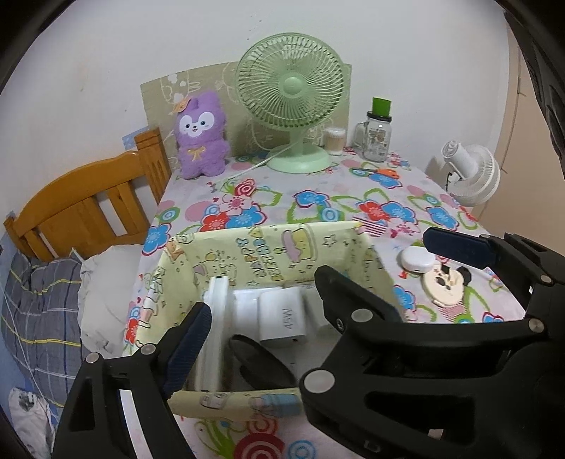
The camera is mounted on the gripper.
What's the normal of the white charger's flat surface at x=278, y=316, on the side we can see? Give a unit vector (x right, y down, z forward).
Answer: x=-0.21, y=-0.74, z=-0.64
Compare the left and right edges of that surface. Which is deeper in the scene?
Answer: left
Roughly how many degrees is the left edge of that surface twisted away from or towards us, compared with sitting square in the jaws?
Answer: away by 12 deg
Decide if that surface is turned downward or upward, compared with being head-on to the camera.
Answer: up
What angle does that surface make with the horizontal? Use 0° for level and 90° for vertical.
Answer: 10 deg
